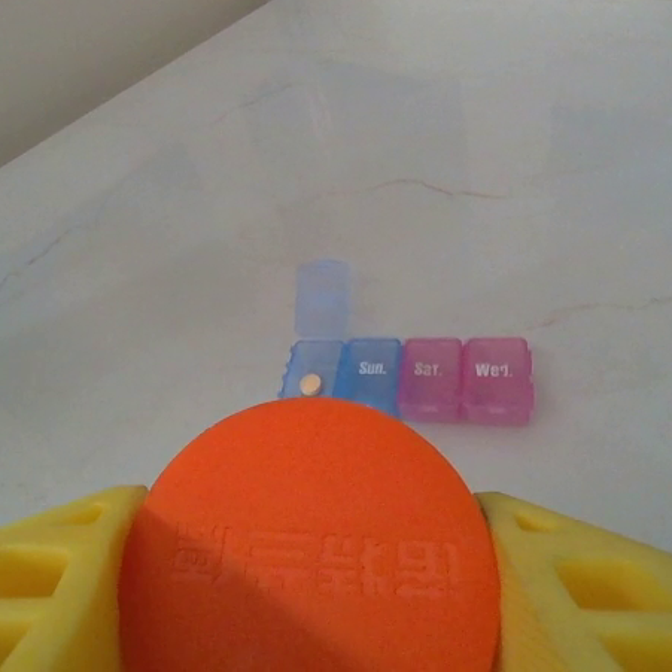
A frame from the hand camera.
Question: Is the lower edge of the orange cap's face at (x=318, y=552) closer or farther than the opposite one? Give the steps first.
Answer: Normal (right, down, forward): x=0.01, y=-0.50, z=-0.87
Result: closer

